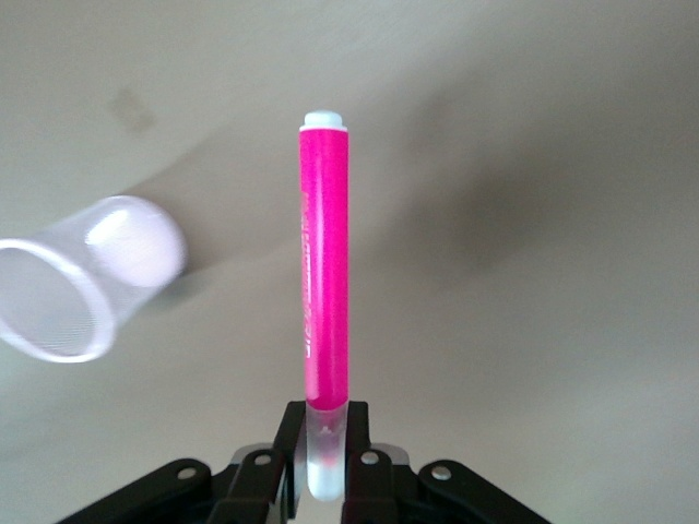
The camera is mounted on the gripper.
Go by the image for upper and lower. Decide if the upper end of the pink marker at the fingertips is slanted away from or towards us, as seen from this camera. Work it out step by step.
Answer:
Ends: upper (322,111); lower (330,499)
Axis, lower to upper (right, down, forward): [0.00, -0.98, -0.22]
Result: Towards
